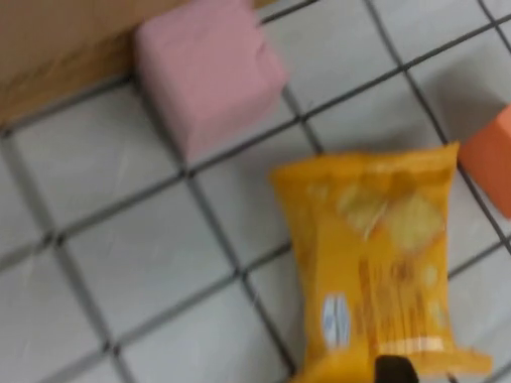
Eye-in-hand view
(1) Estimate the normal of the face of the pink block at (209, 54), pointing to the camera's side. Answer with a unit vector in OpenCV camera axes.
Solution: [0.12, -0.28, -0.95]
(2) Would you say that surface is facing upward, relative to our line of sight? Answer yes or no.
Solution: Yes
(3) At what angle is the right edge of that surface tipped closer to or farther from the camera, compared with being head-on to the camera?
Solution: Farther by 4 degrees
